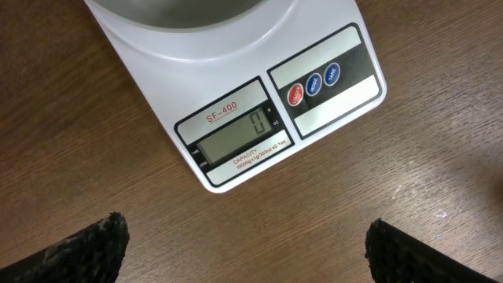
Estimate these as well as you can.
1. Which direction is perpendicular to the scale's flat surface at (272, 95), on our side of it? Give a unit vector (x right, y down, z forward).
[0.11, 0.25, -0.96]
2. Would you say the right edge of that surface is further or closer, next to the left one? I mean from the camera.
further
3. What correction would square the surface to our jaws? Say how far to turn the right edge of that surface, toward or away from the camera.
turn it toward the camera by 6 degrees
